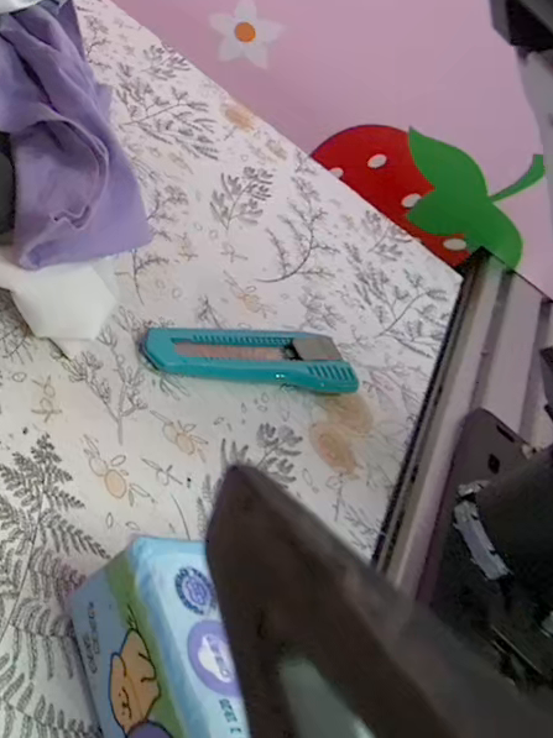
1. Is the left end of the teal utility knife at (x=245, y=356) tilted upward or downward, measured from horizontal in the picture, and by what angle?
5° up
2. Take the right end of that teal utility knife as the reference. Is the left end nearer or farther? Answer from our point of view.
Nearer
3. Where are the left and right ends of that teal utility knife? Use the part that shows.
(x=144, y=348) and (x=356, y=366)
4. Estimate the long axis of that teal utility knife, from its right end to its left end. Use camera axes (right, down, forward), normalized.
x=-0.70, y=0.01, z=-0.71
